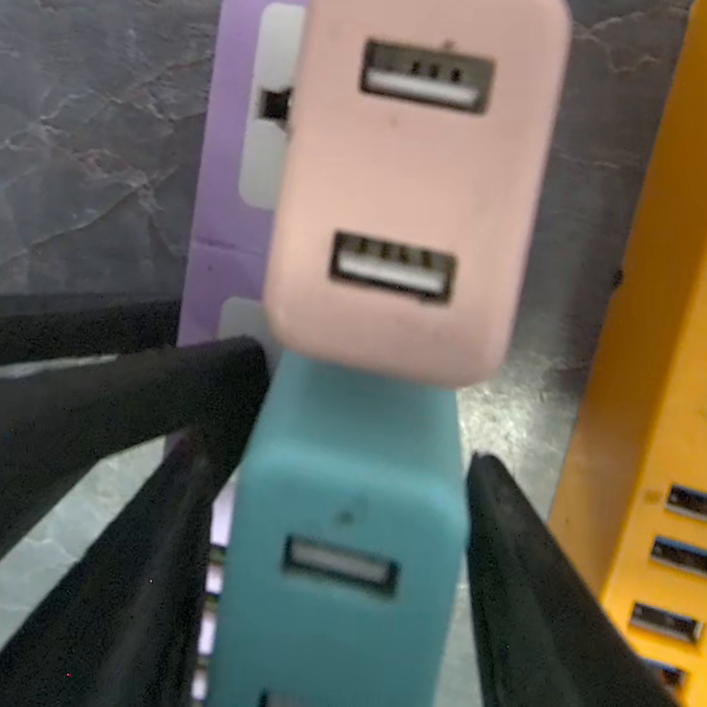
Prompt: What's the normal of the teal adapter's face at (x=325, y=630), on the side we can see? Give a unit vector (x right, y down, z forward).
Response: x=-0.10, y=0.41, z=-0.91

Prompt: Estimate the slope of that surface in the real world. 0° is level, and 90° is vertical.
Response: 1 degree.

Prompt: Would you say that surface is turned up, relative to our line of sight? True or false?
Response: False.

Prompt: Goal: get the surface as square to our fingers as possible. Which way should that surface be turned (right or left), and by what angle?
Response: Turn it 8 degrees right.

